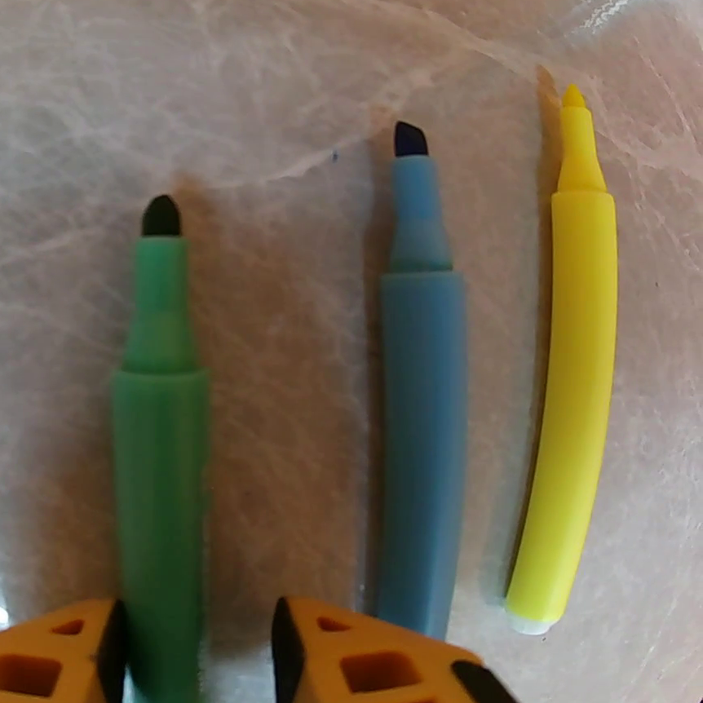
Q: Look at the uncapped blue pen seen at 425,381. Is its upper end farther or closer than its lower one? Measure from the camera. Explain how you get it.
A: Ends: upper 401,122; lower 409,639
Axis, lower to upper (right, down, forward): (-0.05, -1.00, -0.08)
Result: closer
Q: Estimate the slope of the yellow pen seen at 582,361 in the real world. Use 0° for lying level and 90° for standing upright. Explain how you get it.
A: Ends: upper 569,85; lower 524,632
Axis, lower to upper (right, down, forward): (0.06, -1.00, -0.06)
Up: (0.40, 0.10, -0.91)
Result: 1 degree
